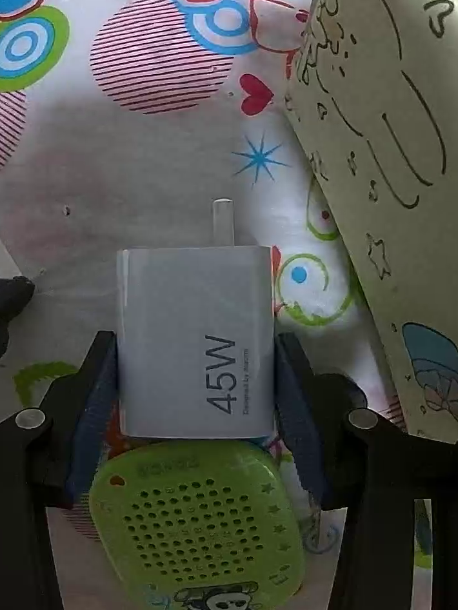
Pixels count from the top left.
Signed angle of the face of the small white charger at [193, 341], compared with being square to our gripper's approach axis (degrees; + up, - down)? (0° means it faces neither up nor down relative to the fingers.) 27
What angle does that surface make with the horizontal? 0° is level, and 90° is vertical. 4 degrees
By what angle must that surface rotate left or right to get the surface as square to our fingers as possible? turn it 4 degrees right
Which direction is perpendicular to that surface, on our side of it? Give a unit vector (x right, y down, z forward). [0.02, -0.05, -1.00]
